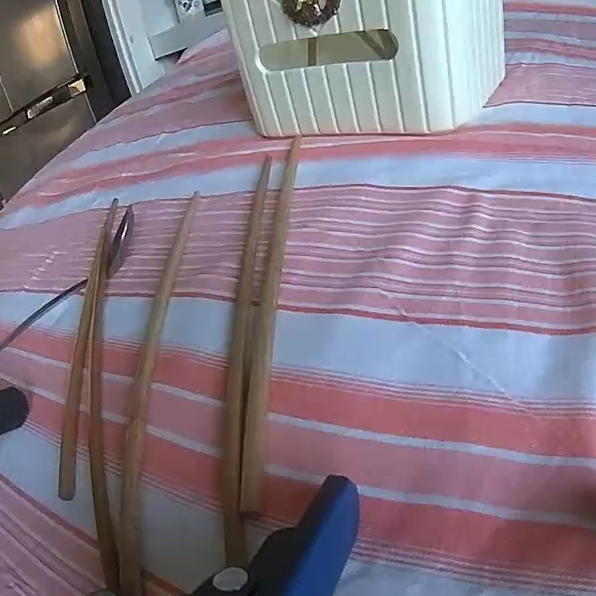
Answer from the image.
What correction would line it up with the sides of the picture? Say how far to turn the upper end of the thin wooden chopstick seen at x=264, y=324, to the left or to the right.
Turn it 7 degrees left

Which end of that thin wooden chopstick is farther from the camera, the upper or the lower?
Upper

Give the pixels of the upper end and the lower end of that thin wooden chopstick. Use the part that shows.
x=300, y=136 and x=253, y=514

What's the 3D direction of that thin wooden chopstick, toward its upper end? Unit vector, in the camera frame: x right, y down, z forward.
(0.05, -0.69, 0.73)

